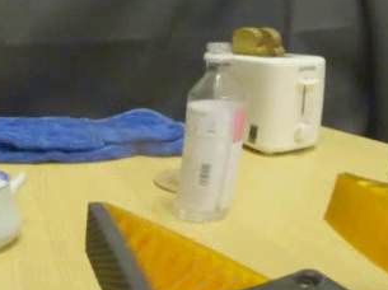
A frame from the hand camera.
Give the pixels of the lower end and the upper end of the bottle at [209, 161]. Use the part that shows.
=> [198, 223] and [215, 99]
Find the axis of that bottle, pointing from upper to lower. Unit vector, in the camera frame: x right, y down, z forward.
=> x=-0.06, y=0.96, z=0.29
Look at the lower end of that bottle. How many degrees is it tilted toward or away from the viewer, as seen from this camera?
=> away by 20°
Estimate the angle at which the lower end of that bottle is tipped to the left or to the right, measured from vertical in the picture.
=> left by 8°
